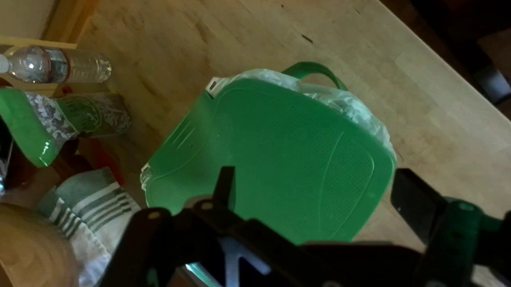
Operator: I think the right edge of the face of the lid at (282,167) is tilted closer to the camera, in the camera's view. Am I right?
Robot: Yep.
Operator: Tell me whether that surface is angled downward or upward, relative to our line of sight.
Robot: Down.
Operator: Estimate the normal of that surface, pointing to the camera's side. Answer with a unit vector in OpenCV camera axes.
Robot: [-0.30, 0.20, -0.93]
